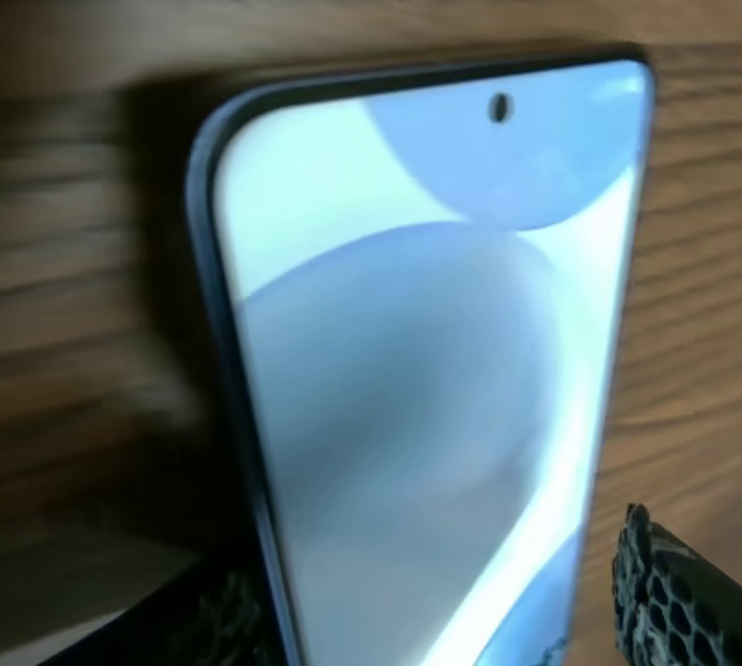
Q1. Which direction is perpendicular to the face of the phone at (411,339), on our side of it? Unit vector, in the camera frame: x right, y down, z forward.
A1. x=0.50, y=0.37, z=-0.78

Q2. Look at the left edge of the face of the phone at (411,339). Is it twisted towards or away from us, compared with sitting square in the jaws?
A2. towards

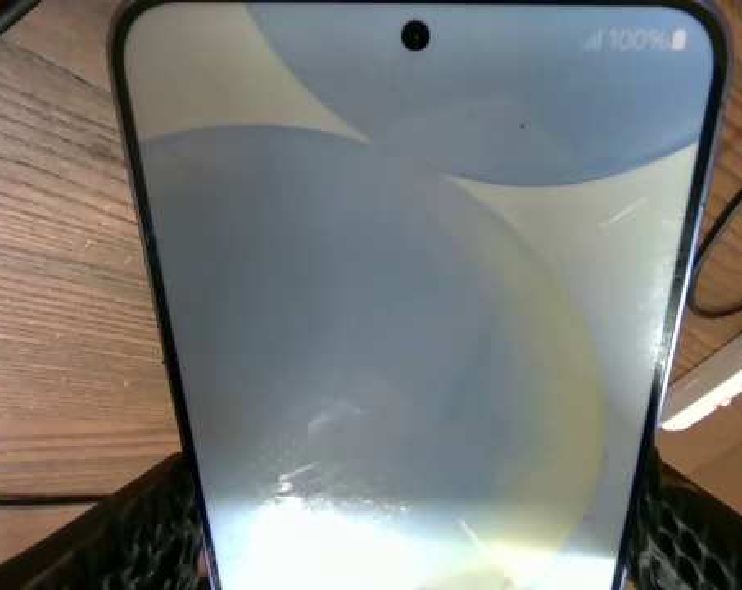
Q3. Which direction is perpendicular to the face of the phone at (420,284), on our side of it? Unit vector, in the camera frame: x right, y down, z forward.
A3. x=-0.12, y=0.35, z=-0.93

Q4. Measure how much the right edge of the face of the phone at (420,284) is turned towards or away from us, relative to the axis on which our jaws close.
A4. 1 degree towards

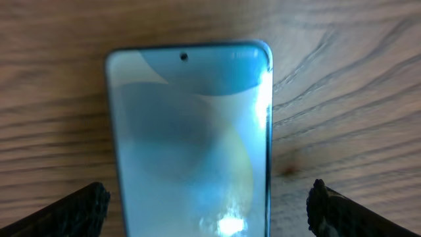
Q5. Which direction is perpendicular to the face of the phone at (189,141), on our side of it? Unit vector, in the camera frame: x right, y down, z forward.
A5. x=-0.07, y=0.19, z=-0.98

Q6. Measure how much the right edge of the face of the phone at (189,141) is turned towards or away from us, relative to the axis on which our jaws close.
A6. 4 degrees towards

